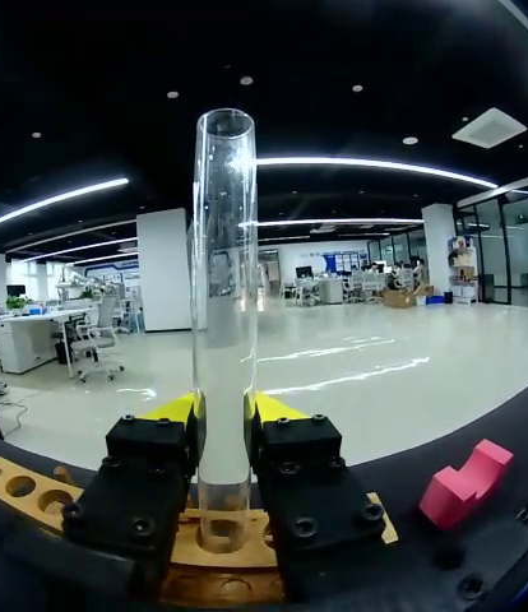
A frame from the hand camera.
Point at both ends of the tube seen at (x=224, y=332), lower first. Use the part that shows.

(x=224, y=551) and (x=227, y=109)

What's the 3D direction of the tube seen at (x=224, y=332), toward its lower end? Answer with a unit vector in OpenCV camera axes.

x=0.00, y=1.00, z=-0.03

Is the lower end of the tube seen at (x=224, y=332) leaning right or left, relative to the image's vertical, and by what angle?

0°

